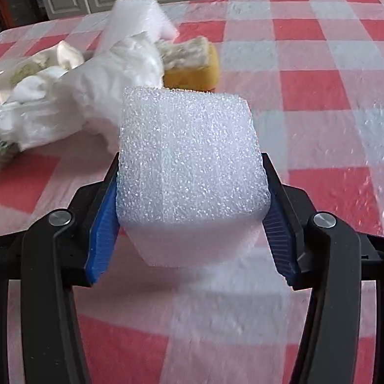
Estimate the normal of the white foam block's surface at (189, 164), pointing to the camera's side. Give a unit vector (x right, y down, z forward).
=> (-0.01, -0.41, -0.91)
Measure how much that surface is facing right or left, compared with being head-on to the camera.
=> 1° left.
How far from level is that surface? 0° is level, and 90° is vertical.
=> 12°.
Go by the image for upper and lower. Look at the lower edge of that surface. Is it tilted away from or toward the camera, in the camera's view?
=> Toward.
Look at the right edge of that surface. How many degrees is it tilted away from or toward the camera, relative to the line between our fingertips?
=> 1° toward.
